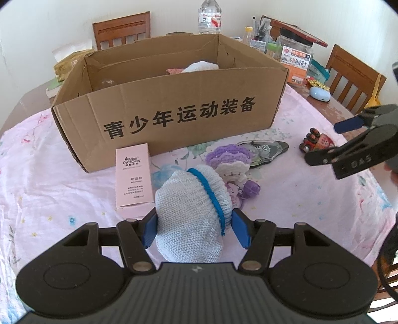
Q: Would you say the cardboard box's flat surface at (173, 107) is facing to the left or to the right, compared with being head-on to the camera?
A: Right.
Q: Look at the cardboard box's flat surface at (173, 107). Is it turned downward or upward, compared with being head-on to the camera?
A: Down.
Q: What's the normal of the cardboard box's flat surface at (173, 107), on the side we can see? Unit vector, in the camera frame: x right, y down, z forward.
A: (0.35, 0.72, -0.60)
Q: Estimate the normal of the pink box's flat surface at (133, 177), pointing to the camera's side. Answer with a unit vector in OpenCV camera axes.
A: (0.05, -0.64, -0.76)
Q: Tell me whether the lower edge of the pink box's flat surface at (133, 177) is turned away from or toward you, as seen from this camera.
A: Toward.
